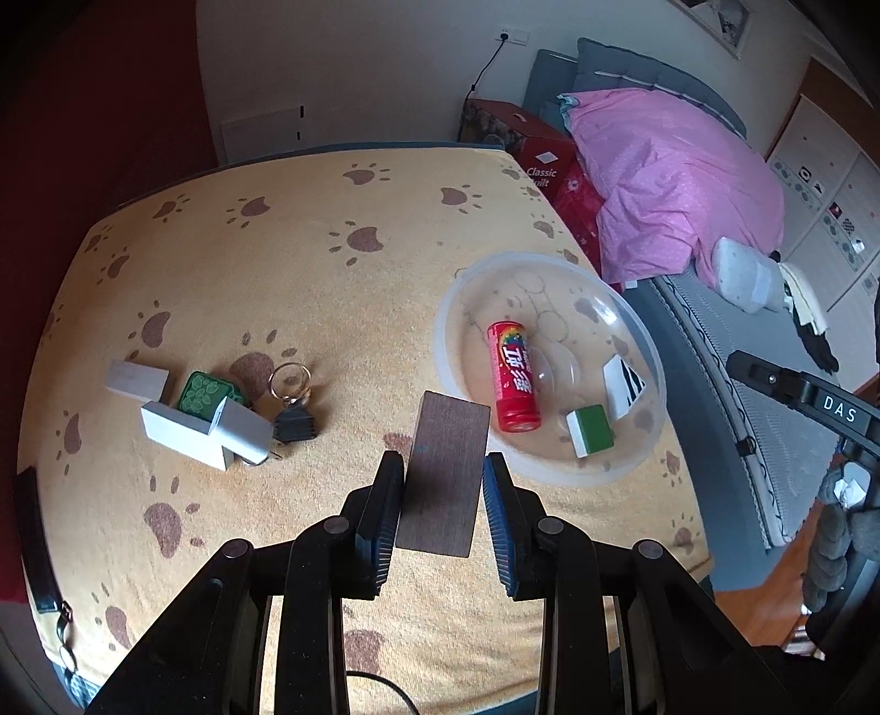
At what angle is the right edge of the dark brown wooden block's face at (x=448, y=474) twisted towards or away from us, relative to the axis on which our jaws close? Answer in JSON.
{"direction": "away", "degrees": 11}
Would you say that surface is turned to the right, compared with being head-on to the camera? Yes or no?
yes
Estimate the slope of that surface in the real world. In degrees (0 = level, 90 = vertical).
6 degrees
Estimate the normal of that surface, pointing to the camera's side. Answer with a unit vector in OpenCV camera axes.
x=0.20, y=-0.39, z=-0.90
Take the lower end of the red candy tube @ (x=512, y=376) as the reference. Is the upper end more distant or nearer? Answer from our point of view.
more distant
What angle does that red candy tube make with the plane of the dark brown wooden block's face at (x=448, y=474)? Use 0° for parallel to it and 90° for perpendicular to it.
3 degrees
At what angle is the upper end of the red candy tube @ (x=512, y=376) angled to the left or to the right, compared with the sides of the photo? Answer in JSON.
{"direction": "left", "degrees": 8}
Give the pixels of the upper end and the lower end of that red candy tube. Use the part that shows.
(x=504, y=321) and (x=519, y=432)
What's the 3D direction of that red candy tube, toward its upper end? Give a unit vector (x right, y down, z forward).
x=-0.05, y=-0.90, z=0.43
